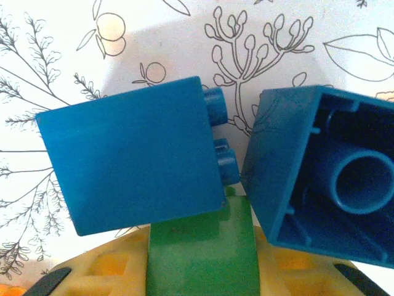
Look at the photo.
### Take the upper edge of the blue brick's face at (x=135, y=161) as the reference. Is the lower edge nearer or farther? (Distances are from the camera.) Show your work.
Normal (right, down, forward): (-0.01, 0.21, -0.98)
Result: Farther.

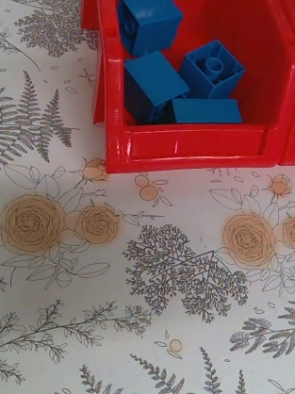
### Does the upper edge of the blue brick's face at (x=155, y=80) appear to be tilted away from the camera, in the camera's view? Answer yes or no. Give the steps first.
Normal (right, down, forward): (0.19, -0.40, -0.90)
Result: Yes.

